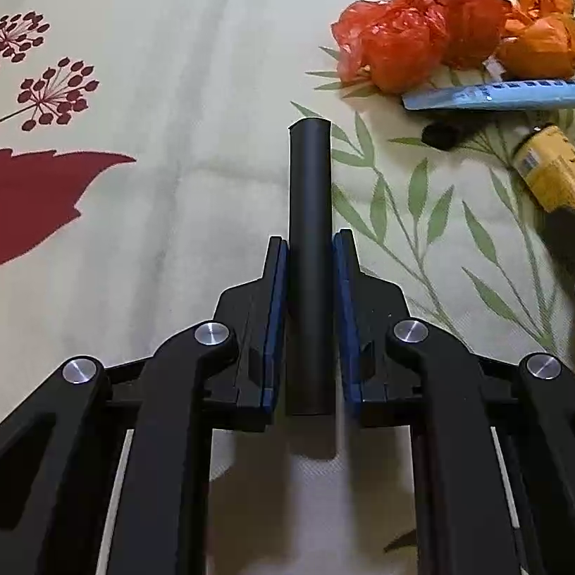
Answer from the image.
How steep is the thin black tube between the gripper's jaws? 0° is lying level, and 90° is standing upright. 1°
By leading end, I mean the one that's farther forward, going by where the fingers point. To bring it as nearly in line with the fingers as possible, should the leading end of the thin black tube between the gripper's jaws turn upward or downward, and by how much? turn it 37° down
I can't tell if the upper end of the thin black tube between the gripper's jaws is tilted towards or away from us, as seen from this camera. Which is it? away
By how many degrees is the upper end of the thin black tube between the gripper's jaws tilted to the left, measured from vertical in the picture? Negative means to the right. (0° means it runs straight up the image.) 0
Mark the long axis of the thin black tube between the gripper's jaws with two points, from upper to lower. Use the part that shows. x=310, y=118 and x=309, y=415
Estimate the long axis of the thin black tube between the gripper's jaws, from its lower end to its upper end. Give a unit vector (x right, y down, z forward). (0.03, -0.95, 0.32)
